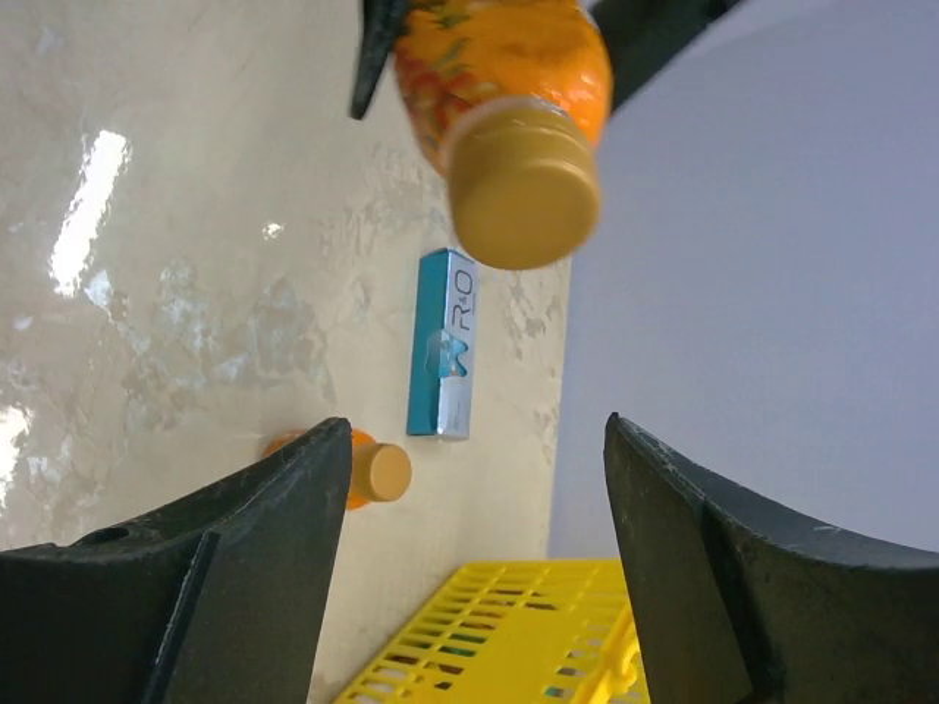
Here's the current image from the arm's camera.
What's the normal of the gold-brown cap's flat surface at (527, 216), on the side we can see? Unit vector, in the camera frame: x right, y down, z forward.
(0.03, 0.73, -0.68)
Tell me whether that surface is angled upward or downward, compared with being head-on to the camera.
Down
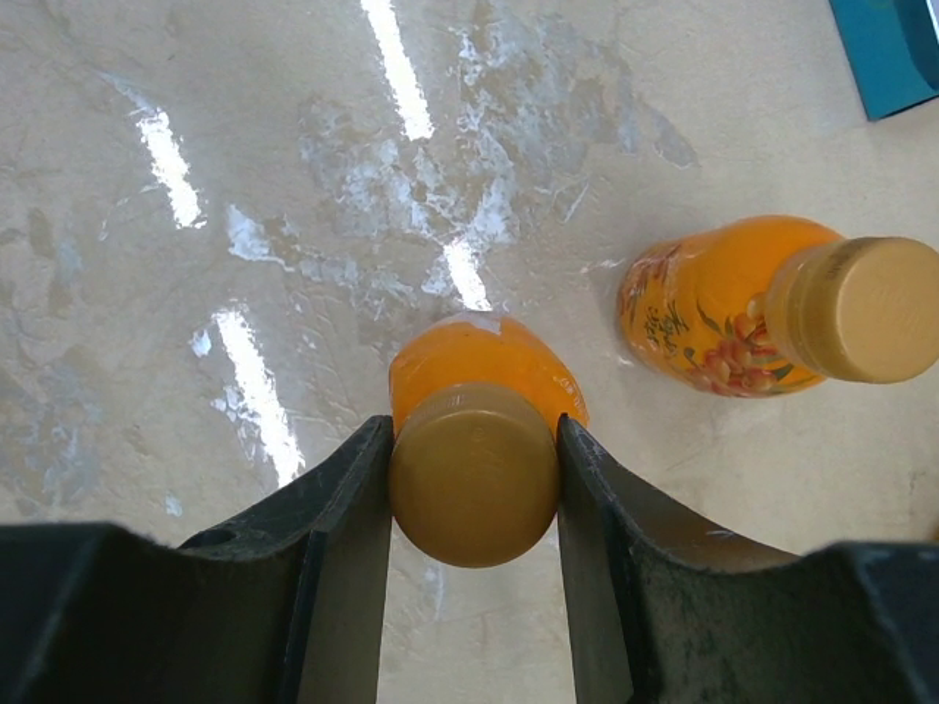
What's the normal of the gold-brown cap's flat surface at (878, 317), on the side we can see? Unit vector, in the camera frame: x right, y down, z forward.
(0.10, 0.06, -0.99)
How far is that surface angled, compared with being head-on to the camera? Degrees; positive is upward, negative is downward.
-2
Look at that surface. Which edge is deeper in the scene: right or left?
The right edge
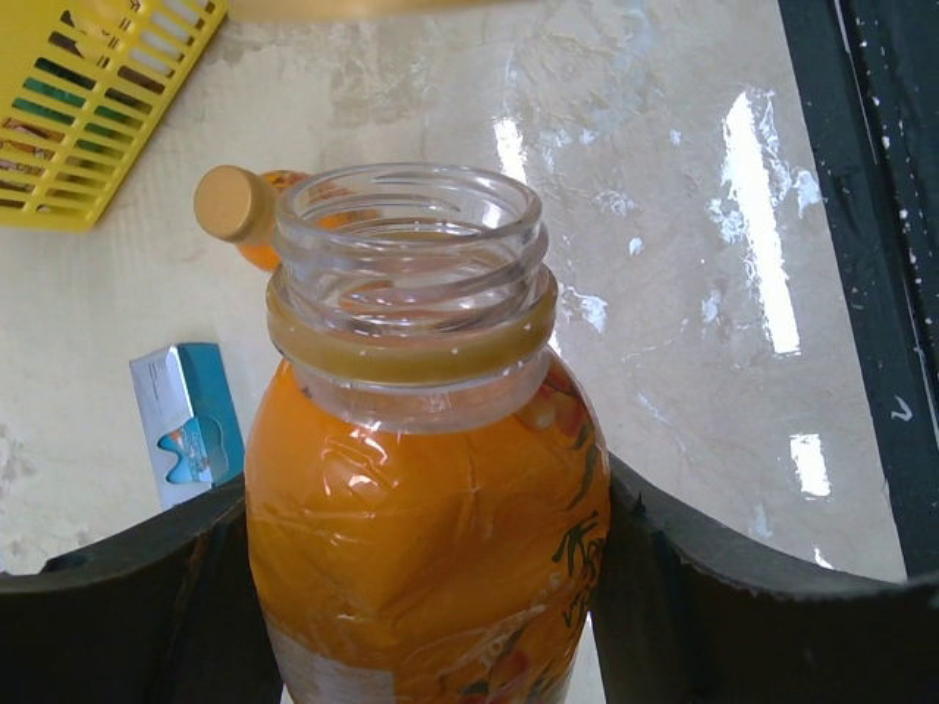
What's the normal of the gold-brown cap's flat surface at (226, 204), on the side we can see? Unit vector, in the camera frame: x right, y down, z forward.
(-0.26, 0.02, -0.96)
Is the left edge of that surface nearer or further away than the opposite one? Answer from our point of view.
Further away
